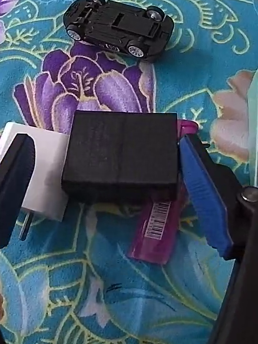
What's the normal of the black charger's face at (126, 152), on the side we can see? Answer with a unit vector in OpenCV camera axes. x=-0.04, y=-0.33, z=-0.94
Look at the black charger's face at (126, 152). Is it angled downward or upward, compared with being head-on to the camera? up
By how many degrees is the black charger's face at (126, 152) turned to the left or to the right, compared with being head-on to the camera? 3 deg left
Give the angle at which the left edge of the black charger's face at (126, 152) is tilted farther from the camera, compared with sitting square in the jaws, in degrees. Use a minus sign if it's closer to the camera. 7
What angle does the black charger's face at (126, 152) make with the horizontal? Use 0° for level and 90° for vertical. 4 deg
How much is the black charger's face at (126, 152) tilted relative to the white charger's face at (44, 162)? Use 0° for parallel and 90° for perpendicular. 2 deg
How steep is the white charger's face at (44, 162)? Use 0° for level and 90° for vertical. 2 deg
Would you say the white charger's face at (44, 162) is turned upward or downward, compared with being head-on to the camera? up
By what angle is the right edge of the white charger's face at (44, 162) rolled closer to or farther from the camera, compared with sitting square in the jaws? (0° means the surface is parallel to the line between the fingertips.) 7 deg closer
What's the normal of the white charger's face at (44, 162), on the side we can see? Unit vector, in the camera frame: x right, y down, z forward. x=-0.04, y=-0.30, z=-0.95
